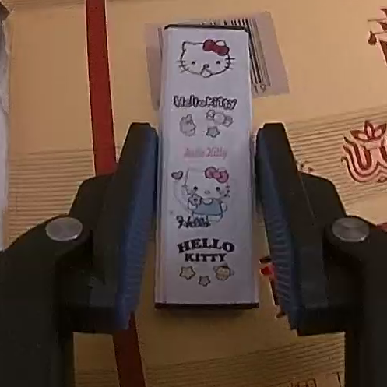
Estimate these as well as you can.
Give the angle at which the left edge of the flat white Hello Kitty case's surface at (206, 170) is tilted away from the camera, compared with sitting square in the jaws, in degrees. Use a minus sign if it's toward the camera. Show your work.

Normal (right, down, forward): [-0.04, -0.19, -0.98]
Line between the fingertips: [1.00, 0.01, -0.02]
Result: 1

